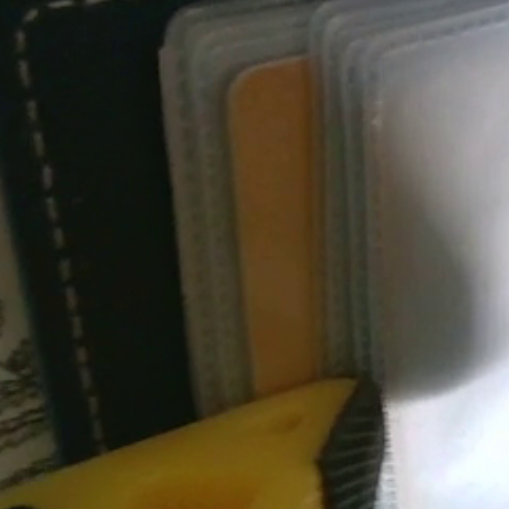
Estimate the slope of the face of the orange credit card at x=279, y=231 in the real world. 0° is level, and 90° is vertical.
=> 3°
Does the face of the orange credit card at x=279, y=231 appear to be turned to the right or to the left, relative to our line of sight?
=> right
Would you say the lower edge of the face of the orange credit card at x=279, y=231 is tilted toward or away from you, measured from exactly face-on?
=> away
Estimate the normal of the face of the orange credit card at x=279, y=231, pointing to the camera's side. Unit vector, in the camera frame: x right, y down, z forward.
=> x=0.39, y=0.48, z=-0.79
